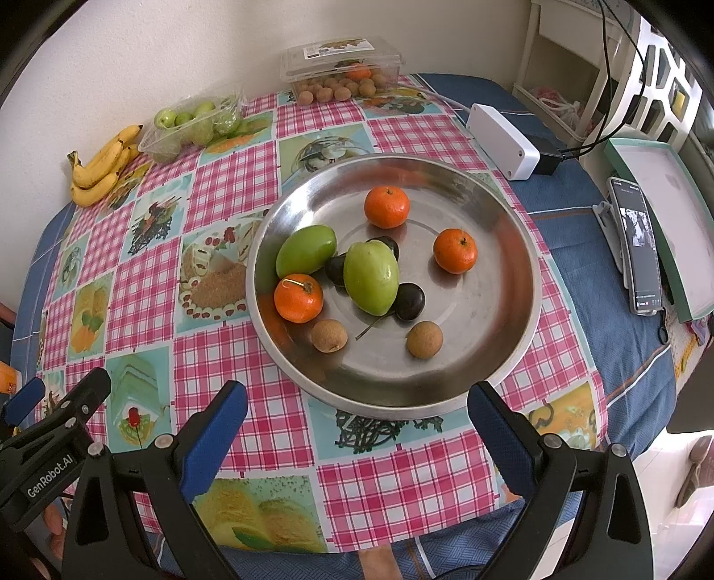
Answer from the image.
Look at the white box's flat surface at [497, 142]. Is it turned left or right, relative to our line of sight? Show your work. Normal (right, down, forward): x=-0.96, y=0.20, z=-0.17
Result: left
